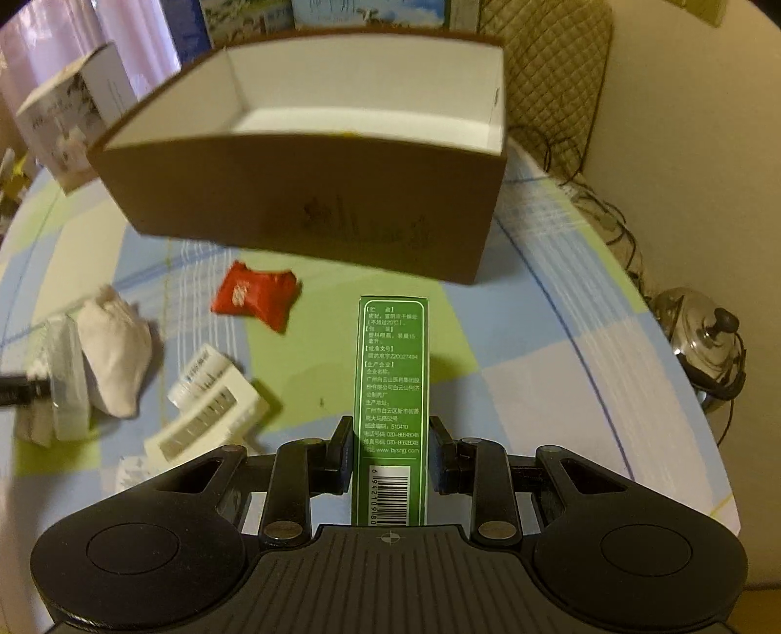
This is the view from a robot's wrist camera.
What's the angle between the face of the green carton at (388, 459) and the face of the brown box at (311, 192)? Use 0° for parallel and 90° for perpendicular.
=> 81°
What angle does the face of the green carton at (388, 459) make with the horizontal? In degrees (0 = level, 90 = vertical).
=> 12°
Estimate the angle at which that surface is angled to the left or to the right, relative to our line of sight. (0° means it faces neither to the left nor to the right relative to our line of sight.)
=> 0°
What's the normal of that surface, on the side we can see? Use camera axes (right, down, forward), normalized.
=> (0.00, -0.33, -0.94)
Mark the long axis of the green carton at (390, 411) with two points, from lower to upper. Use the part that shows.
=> (387, 526) and (393, 295)
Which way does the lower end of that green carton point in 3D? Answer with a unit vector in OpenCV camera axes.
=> (-0.03, 0.93, -0.37)
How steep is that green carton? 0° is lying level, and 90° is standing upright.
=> 10°
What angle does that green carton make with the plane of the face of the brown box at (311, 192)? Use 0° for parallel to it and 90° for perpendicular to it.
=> 76°
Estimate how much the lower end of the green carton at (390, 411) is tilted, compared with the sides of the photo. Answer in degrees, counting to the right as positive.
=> -2
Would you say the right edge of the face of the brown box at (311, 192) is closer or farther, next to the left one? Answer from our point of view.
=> closer
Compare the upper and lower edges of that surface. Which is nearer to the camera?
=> the upper edge
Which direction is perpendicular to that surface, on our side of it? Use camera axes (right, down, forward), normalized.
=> (-0.24, 0.85, -0.46)
